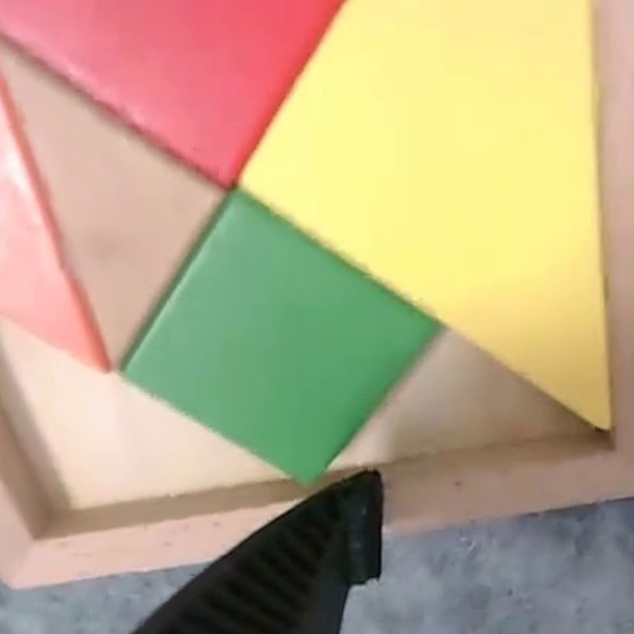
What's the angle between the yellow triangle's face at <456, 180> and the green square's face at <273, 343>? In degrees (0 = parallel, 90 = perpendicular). 2°
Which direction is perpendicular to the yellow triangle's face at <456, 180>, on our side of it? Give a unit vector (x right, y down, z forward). [-0.11, 0.29, -0.95]
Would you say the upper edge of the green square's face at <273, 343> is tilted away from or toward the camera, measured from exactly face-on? toward the camera
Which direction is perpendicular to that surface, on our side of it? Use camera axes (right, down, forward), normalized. [-0.11, 0.33, -0.94]
